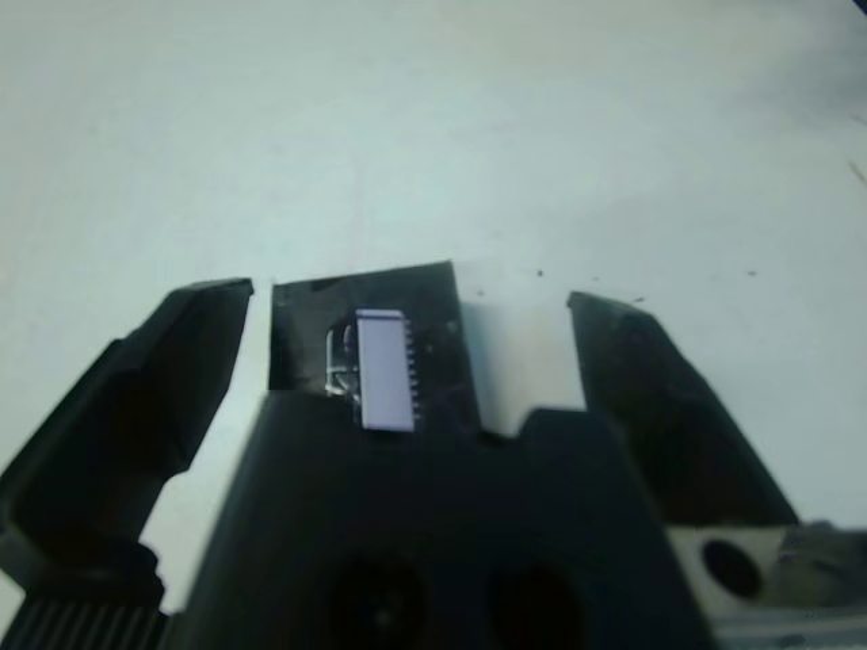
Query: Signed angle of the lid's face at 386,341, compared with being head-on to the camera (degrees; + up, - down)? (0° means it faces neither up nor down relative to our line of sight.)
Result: 22
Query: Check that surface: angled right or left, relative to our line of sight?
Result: Left.
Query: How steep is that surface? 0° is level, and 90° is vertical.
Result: 3 degrees.
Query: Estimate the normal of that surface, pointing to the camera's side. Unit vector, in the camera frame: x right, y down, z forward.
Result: x=-0.10, y=-0.41, z=-0.91
